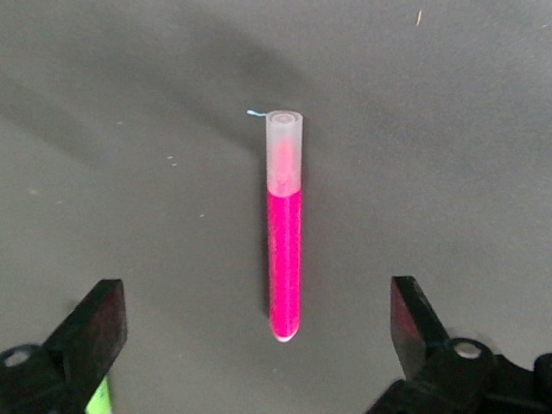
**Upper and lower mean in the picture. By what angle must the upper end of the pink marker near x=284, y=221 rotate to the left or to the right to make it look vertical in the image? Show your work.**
Ends: upper x=284, y=110; lower x=284, y=341
Result: 0 degrees.

